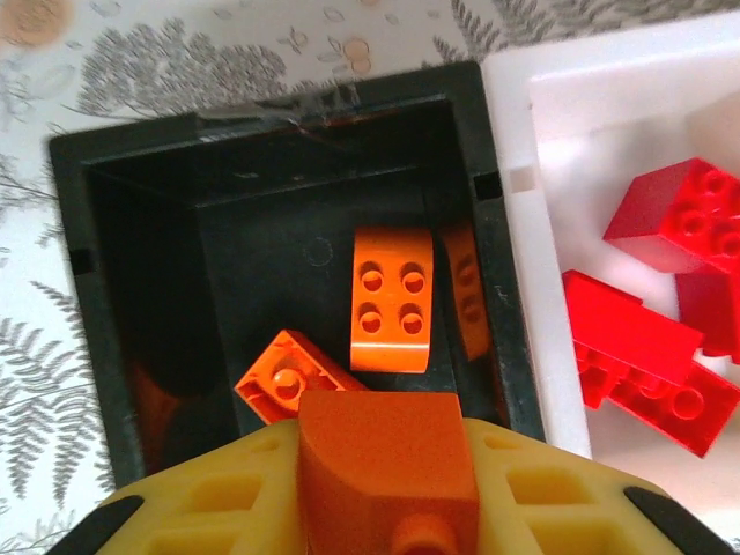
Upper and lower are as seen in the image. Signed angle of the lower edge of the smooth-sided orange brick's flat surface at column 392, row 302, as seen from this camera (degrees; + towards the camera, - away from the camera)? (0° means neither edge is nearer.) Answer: -4
